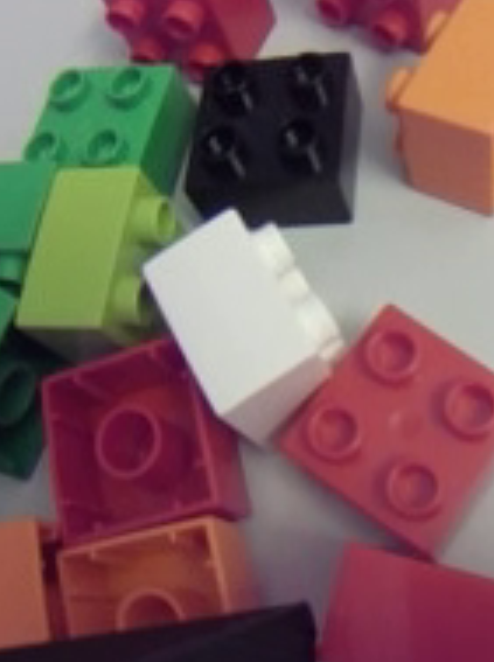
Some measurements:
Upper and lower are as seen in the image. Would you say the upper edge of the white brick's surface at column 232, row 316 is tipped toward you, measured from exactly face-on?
No.
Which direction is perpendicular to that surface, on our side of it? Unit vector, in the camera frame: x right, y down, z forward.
x=-0.28, y=-0.32, z=-0.90
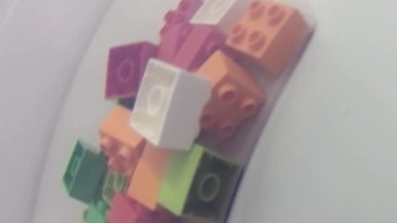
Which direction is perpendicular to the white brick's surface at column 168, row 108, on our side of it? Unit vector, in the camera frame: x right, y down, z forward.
x=0.65, y=0.21, z=-0.73
